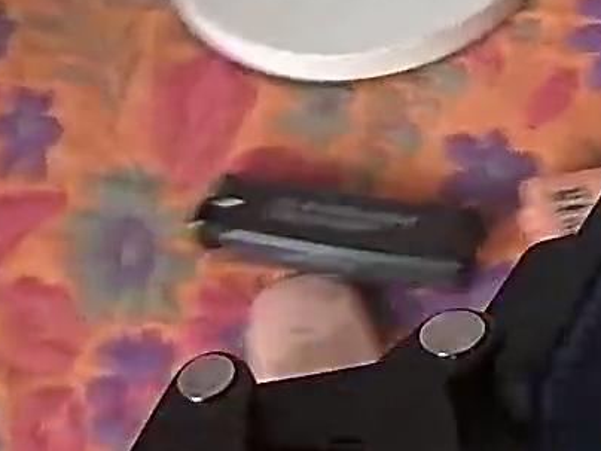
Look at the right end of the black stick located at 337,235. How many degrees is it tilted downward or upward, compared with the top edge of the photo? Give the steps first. Ends: right 485,255; left 191,207
Result: downward by 9°
